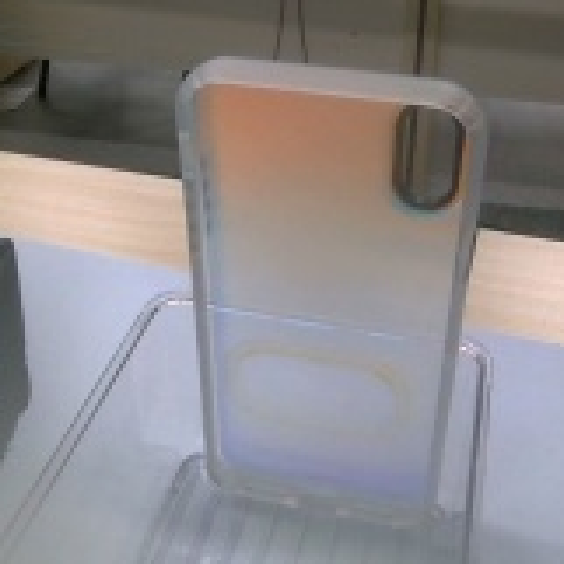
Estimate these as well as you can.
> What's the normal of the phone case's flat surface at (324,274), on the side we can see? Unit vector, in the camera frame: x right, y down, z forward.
[-0.22, 0.61, -0.76]
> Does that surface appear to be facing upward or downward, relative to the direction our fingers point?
down
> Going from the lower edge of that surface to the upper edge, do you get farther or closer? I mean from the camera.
closer
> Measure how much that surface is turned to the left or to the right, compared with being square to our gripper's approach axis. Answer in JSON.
{"direction": "left", "degrees": 13}
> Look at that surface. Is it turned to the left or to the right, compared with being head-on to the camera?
left
